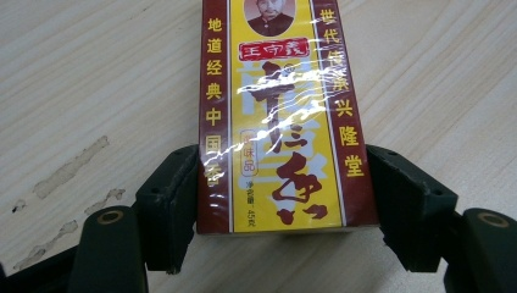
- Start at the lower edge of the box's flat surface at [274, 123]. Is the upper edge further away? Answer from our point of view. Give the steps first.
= Normal (right, down, forward): x=-0.07, y=-0.30, z=-0.95
Result: yep
